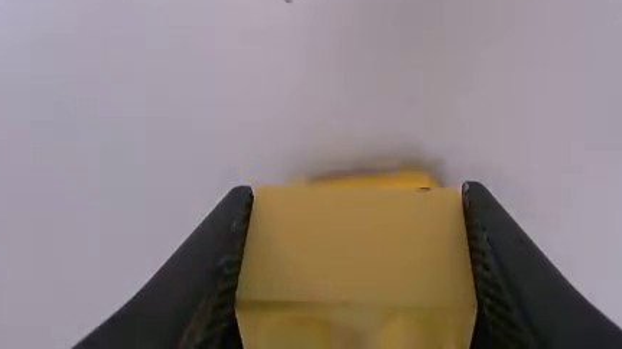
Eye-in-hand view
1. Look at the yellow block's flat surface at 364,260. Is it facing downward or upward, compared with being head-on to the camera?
upward
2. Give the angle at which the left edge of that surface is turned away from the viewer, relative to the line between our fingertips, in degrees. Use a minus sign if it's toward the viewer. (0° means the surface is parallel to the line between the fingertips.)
1
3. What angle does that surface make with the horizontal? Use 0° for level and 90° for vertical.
52 degrees
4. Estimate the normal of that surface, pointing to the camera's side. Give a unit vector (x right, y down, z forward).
[-0.09, -0.41, -0.91]
